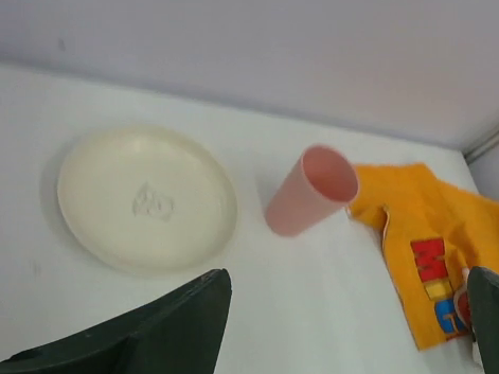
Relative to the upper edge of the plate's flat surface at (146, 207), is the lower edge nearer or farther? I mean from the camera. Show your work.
Normal (right, down, forward): [0.39, -0.50, -0.77]
Result: Nearer
